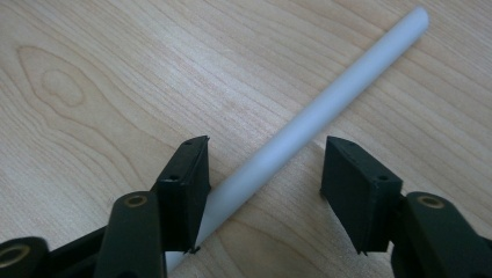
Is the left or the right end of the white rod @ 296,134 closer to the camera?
the left end

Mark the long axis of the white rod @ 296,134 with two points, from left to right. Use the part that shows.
187,235 and 428,12

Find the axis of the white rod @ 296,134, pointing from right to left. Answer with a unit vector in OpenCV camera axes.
x=-0.74, y=0.67, z=-0.09

